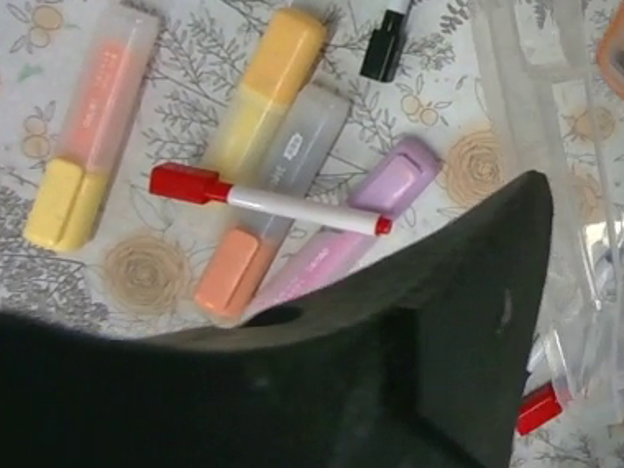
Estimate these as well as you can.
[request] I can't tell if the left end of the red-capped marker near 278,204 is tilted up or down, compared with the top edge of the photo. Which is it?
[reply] up
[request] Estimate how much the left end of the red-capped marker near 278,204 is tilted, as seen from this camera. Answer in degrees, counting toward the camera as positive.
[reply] -24
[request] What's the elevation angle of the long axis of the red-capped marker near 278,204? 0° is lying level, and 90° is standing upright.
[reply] 0 degrees
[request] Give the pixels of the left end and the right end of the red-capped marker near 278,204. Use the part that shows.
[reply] 150,175 and 391,229
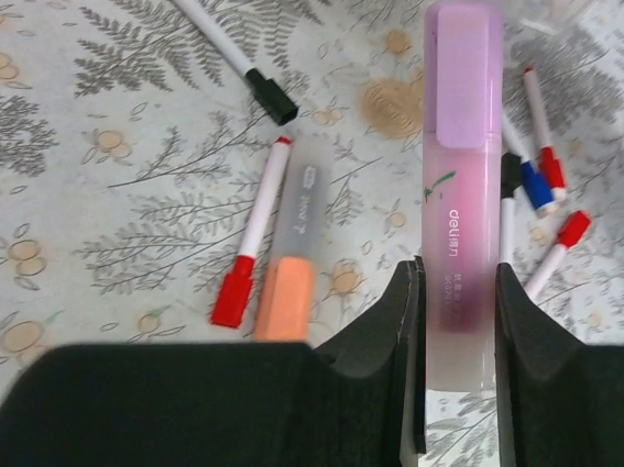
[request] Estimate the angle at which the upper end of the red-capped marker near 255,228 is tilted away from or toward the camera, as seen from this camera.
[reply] 23 degrees away from the camera
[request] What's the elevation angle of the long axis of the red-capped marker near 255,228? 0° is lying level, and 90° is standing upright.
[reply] 4 degrees
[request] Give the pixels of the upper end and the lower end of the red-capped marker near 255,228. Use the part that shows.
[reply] 285,137 and 224,325
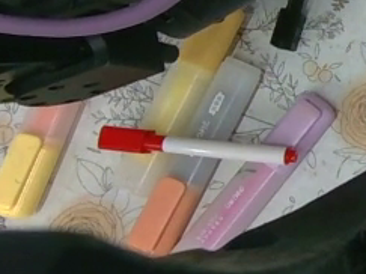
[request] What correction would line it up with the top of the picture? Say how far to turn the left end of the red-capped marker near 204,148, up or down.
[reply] turn it 6 degrees down
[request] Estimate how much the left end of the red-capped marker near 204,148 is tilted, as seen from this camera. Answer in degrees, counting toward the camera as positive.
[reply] -25
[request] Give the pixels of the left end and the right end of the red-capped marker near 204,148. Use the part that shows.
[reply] 98,137 and 297,157
